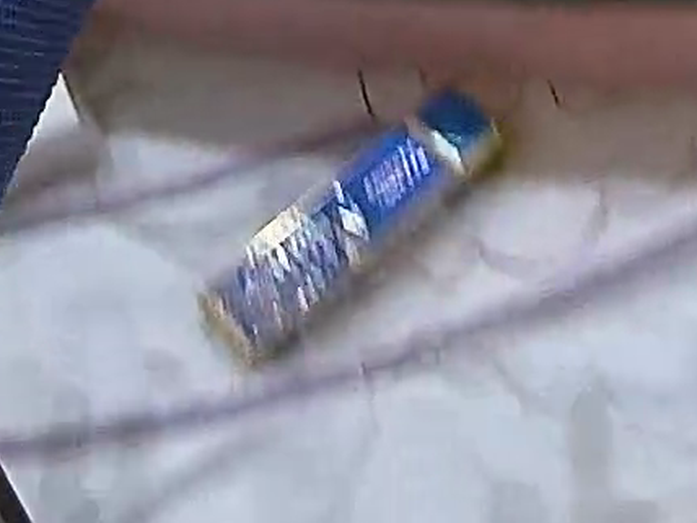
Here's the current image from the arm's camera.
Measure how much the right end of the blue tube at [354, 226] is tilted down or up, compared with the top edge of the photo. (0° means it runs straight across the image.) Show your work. Ends: right [486, 111]; left [217, 333]
Result: Up by 39 deg
